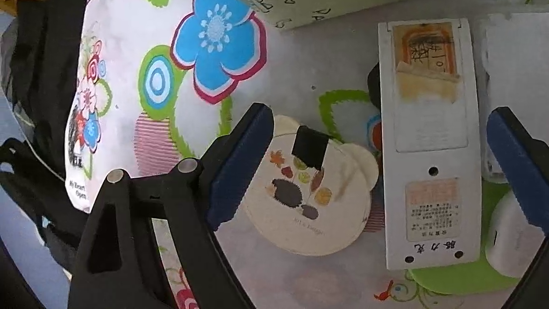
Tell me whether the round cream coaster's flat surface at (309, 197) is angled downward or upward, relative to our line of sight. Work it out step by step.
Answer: Normal (right, down, forward): x=-0.43, y=0.12, z=-0.90
Result: downward
